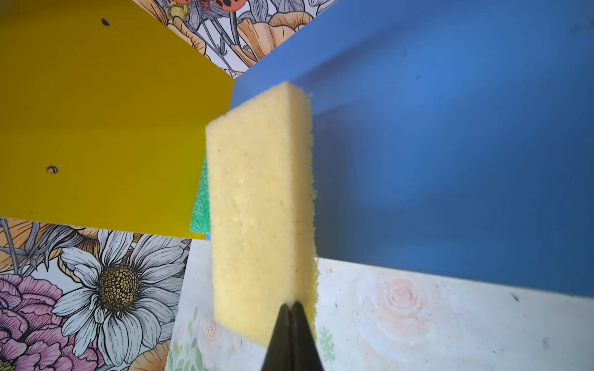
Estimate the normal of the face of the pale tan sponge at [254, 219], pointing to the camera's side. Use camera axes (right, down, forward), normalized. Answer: [-0.57, -0.07, -0.82]
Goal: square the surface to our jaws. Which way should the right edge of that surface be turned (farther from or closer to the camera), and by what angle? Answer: Turn it farther from the camera by 37 deg
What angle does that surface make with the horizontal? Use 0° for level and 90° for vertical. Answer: 13 deg
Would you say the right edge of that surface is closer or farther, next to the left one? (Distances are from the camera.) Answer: Closer
